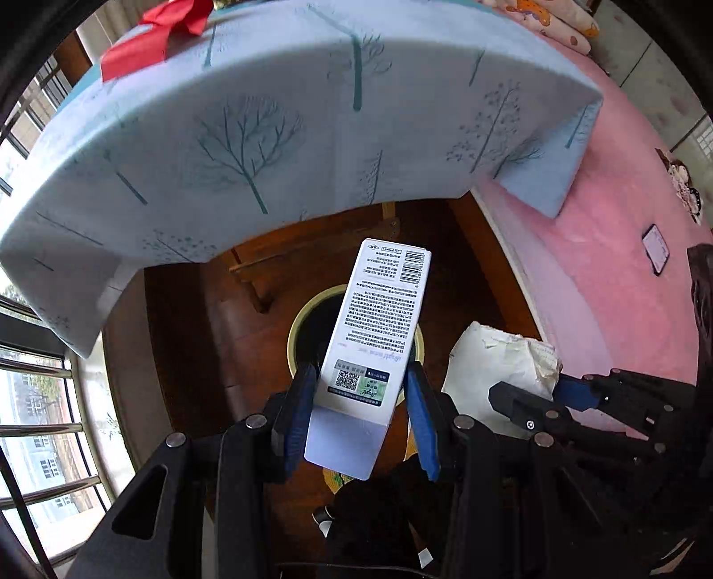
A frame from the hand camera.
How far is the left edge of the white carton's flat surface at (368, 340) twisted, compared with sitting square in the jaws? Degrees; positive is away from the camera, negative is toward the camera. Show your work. Normal (right, down, forward): [-0.12, -0.34, -0.93]
Line between the fingertips: [1.00, 0.01, 0.02]
Result: 8
